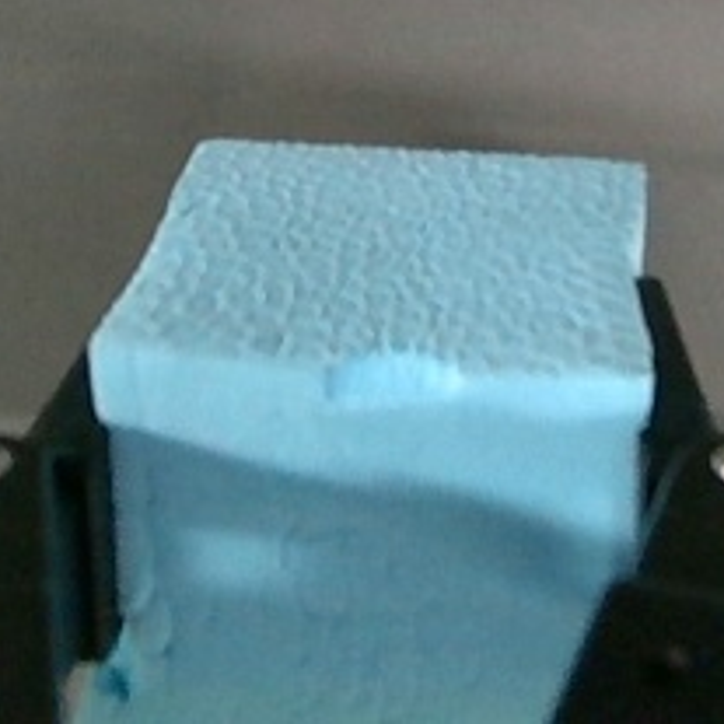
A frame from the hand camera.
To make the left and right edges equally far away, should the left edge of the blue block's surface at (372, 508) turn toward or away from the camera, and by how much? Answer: Turn it 7 degrees toward the camera
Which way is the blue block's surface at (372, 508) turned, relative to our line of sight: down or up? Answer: Down
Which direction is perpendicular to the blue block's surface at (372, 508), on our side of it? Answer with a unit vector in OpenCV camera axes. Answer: [-0.10, 0.52, -0.85]
